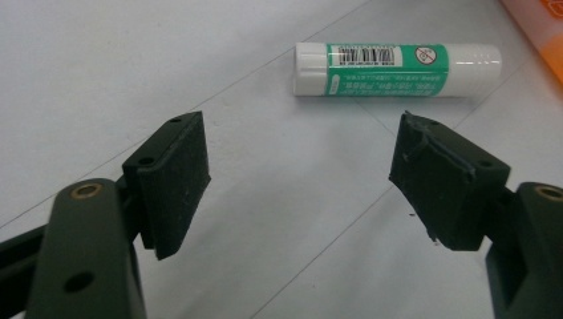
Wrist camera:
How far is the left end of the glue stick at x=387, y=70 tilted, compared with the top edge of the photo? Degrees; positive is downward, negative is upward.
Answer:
-1
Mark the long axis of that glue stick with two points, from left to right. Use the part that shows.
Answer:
x=294, y=69 and x=500, y=72
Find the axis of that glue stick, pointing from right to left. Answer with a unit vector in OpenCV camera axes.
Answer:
x=-1.00, y=0.00, z=-0.02
